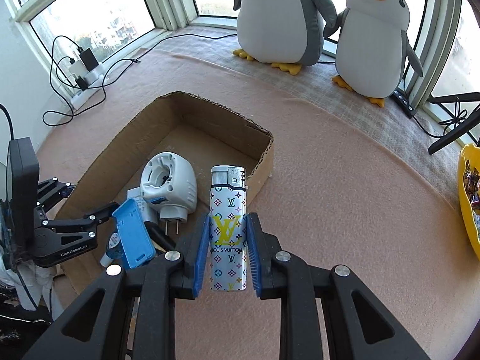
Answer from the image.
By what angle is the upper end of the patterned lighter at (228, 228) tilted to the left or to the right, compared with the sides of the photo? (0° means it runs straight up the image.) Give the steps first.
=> Ends: upper (229, 165); lower (227, 291)
Result: 1 deg right
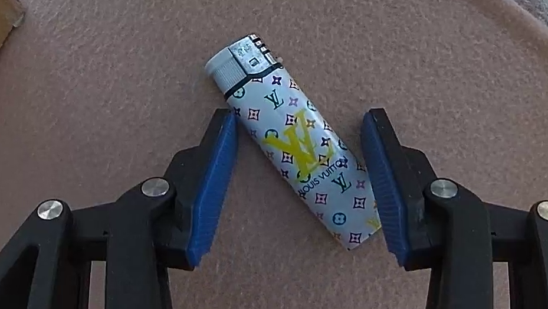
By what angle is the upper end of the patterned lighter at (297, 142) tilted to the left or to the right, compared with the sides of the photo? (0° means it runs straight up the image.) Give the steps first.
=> Ends: upper (226, 46); lower (373, 234)
Result: 38 deg left
